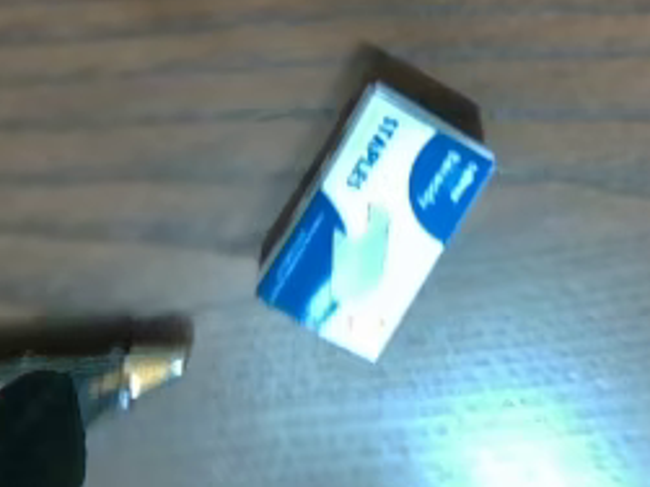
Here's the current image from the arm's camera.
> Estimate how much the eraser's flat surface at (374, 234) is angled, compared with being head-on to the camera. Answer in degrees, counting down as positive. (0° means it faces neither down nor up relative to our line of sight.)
19
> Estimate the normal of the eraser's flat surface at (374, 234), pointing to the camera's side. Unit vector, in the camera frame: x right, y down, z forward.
x=-0.01, y=0.34, z=-0.94
